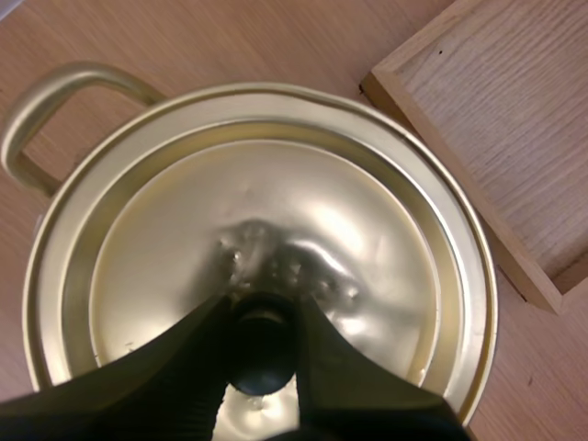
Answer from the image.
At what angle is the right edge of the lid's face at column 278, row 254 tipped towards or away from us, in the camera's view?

3° towards.

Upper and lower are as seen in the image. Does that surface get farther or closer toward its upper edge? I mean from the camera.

Closer.

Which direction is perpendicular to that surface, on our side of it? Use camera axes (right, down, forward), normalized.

[0.00, 0.08, -1.00]

